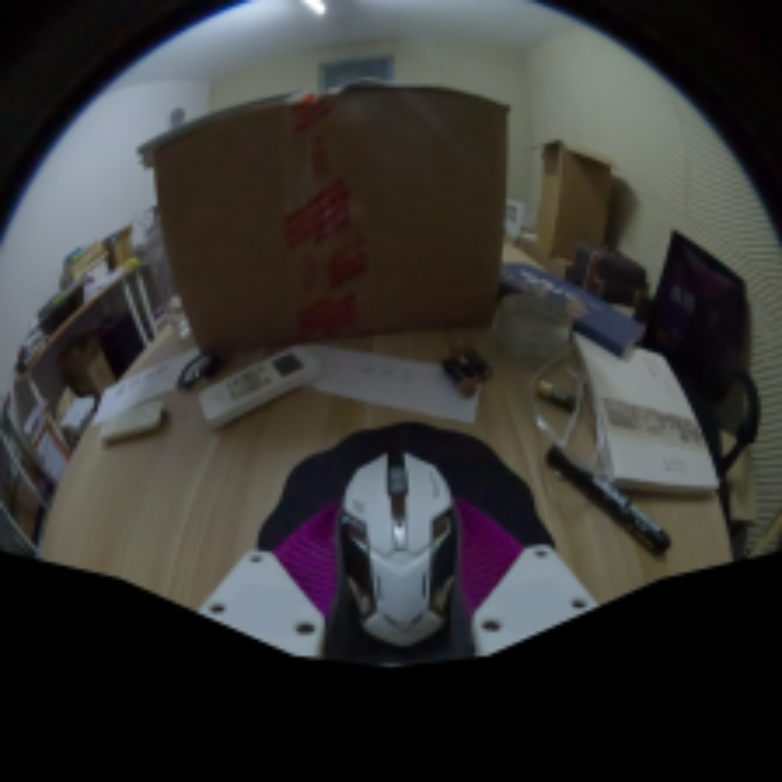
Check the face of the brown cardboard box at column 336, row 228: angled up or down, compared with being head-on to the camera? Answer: down
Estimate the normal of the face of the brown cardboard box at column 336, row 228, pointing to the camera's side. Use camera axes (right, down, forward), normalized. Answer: (0.13, 0.66, -0.74)
